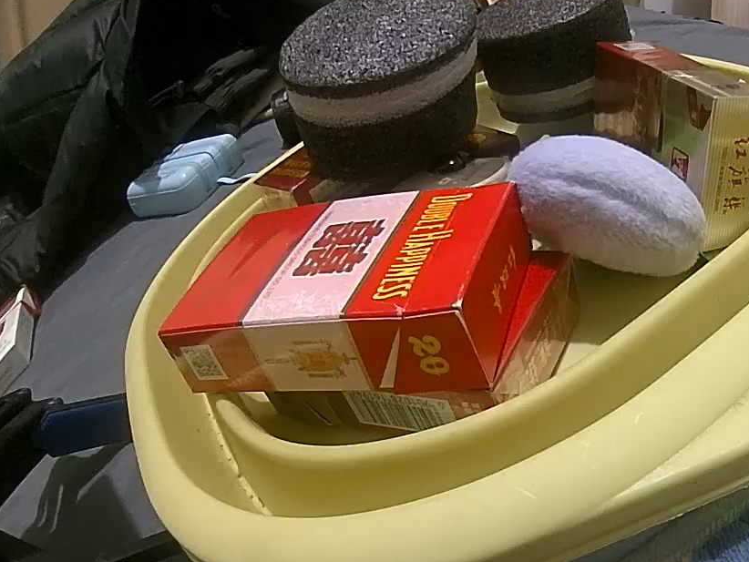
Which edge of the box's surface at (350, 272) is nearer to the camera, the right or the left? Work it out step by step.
Normal (right, down, forward): x=-0.30, y=-0.80, z=-0.52
Result: the right edge
